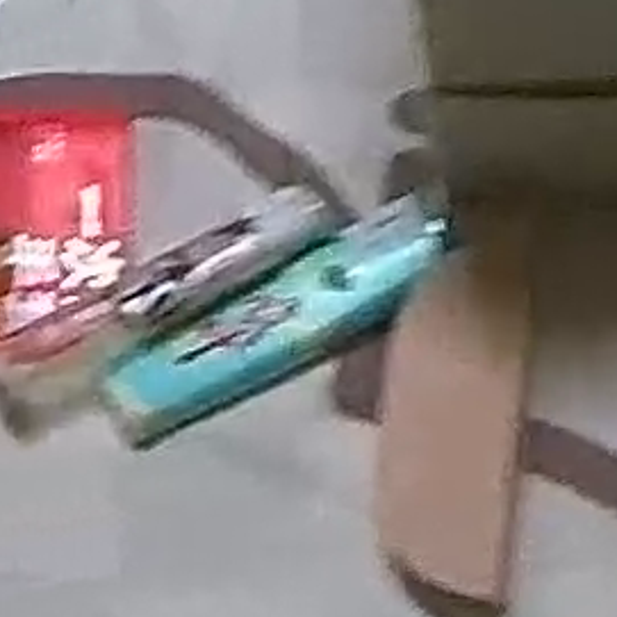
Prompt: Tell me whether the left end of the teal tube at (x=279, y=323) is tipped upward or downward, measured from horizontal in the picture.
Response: Down.

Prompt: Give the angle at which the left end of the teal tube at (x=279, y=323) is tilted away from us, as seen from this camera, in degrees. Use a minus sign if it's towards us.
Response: -5

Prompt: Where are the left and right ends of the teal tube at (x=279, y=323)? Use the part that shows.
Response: (x=110, y=419) and (x=445, y=218)

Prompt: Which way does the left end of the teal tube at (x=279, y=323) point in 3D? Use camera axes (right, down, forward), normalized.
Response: x=-0.82, y=0.56, z=-0.10

